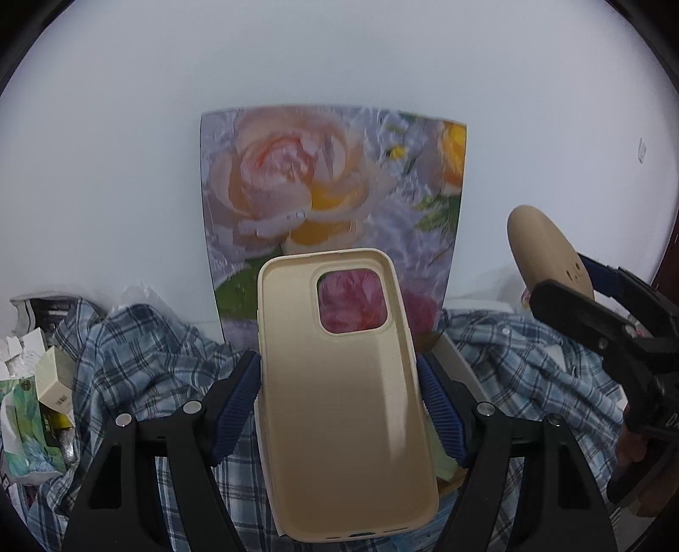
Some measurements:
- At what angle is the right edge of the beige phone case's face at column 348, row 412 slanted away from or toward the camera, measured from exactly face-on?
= 4° away from the camera
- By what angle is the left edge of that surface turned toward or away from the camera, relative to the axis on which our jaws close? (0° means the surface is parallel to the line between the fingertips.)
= 2° toward the camera
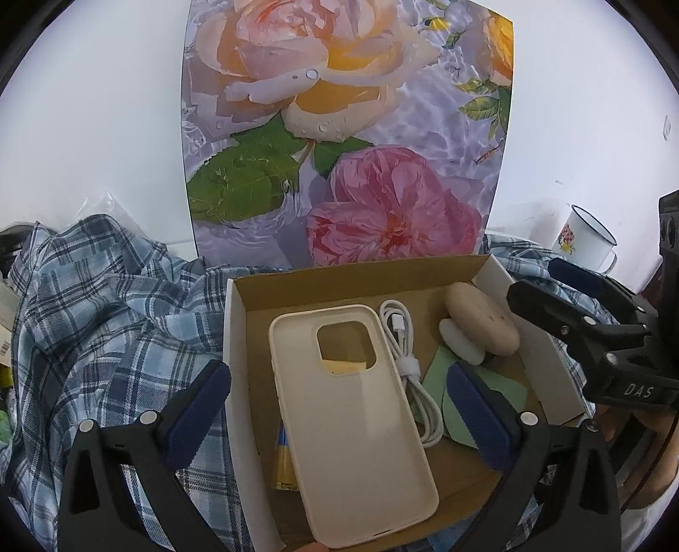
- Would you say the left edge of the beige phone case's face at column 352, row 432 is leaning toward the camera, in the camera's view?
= yes
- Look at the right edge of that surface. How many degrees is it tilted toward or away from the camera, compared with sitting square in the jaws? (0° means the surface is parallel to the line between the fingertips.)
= 5° away from the camera
